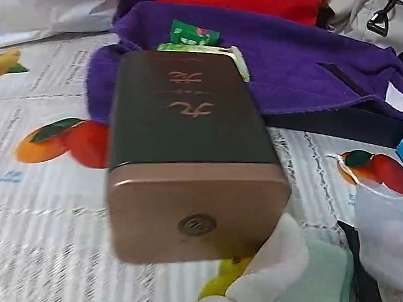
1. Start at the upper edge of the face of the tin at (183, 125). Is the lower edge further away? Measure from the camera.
no
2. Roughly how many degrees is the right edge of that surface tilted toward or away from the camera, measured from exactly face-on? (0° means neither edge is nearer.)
away by 8 deg
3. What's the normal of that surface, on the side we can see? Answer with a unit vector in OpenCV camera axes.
x=0.13, y=-0.73, z=-0.67
